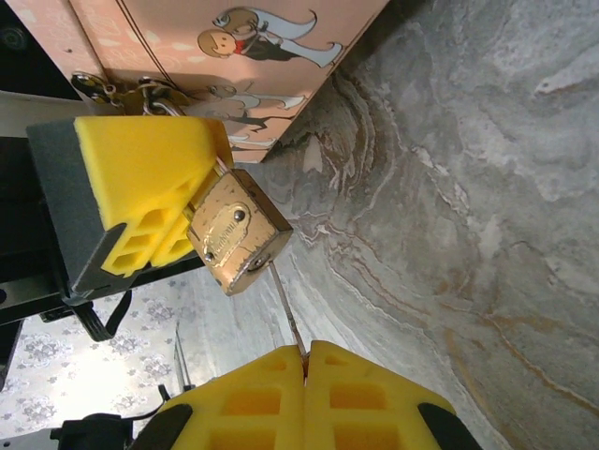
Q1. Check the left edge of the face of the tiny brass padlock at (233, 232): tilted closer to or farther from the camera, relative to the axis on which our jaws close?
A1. Farther from the camera

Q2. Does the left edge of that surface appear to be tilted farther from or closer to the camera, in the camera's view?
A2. Farther from the camera

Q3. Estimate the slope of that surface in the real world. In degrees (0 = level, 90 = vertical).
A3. 39 degrees

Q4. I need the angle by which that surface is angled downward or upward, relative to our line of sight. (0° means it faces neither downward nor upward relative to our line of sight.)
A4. 4 degrees upward

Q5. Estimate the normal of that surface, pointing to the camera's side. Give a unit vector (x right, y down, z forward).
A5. (-0.46, -0.07, -0.89)

